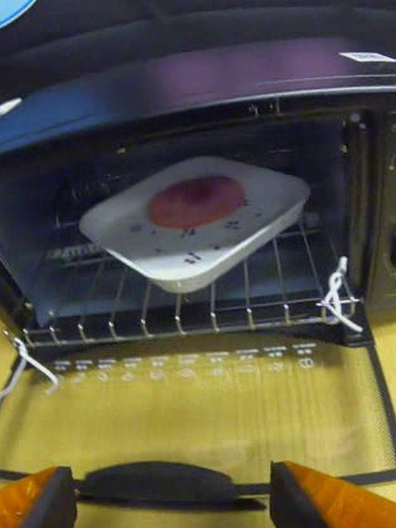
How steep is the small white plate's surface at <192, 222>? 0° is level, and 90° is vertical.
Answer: 1 degree.
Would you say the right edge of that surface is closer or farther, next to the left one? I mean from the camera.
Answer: Closer.
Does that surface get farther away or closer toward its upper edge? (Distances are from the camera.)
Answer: Farther away.
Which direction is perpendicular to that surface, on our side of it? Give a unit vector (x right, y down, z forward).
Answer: [-0.21, -0.74, -0.64]
